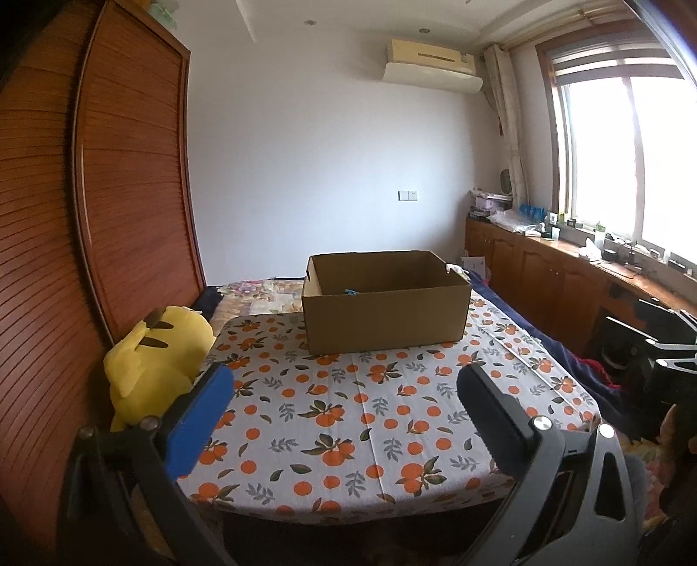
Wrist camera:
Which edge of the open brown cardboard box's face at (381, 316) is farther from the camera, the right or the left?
Right
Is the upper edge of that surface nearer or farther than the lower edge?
Nearer
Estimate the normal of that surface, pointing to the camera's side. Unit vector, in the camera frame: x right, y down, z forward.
(0.09, 0.41, -0.91)
